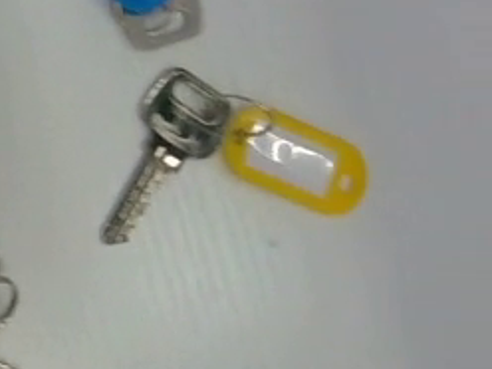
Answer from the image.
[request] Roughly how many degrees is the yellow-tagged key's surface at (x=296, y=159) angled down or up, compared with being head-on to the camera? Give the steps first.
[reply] Normal (right, down, forward): x=0.61, y=-0.04, z=-0.79
Result: Up by 5 degrees.
